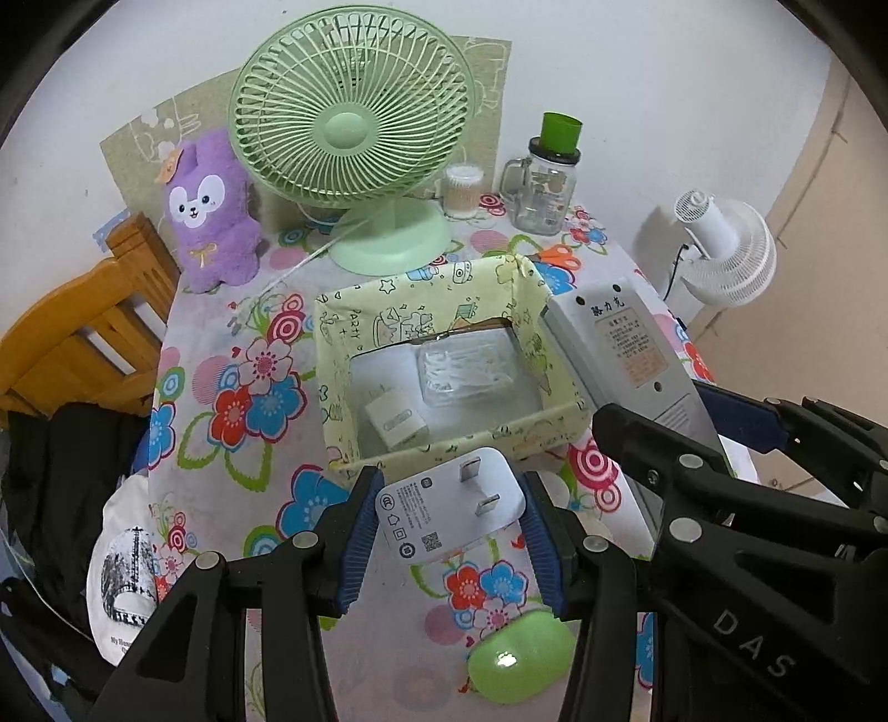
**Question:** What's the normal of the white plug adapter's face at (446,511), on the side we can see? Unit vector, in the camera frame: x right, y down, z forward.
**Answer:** x=-0.01, y=-0.51, z=-0.86

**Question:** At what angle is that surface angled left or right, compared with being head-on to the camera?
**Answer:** 0°

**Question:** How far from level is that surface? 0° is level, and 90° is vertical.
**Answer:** 3°

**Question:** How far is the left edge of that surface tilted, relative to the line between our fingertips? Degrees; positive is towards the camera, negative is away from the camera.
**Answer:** -1

